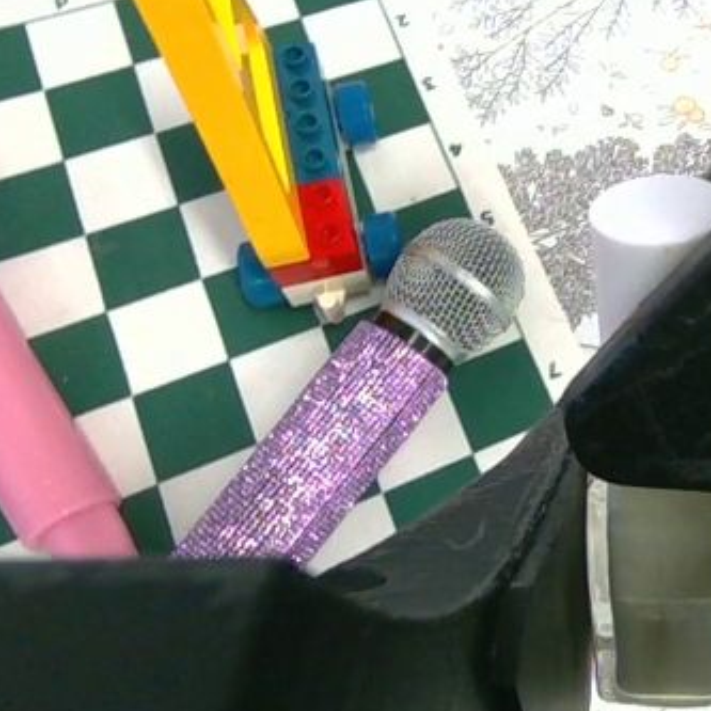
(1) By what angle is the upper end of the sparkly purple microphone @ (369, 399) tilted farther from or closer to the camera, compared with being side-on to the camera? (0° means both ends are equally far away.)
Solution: 1° farther.
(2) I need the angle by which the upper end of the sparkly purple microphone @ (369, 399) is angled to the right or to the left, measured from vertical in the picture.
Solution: 38° right.
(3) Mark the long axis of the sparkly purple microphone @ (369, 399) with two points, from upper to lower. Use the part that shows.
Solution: (500, 234) and (221, 586)
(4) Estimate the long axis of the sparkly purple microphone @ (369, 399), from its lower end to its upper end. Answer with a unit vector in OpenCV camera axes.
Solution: (0.61, -0.79, 0.05)
